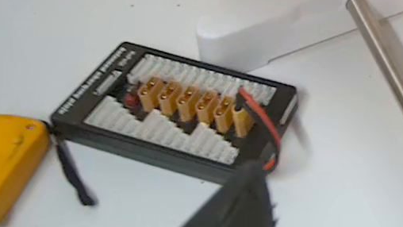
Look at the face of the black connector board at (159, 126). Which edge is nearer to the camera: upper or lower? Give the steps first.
Normal (right, down, forward): (-0.20, -0.61, -0.76)
Result: Lower.
